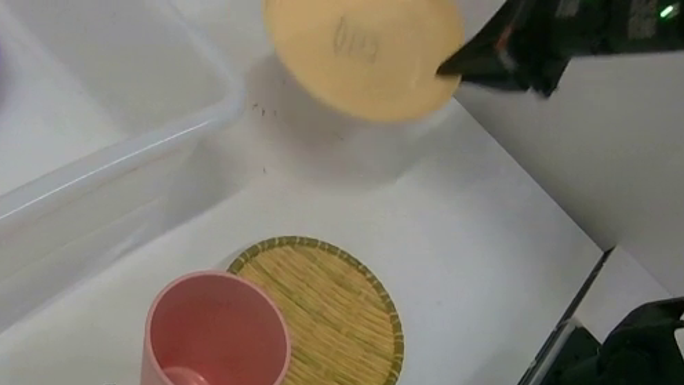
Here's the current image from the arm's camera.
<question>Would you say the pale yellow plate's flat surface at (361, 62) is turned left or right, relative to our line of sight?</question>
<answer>Right</answer>
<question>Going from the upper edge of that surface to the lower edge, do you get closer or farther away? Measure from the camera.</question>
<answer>Closer</answer>
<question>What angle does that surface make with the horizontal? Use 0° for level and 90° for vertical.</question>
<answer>21°</answer>
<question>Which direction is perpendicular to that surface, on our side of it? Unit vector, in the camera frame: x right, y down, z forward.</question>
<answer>(0.32, -0.33, -0.89)</answer>
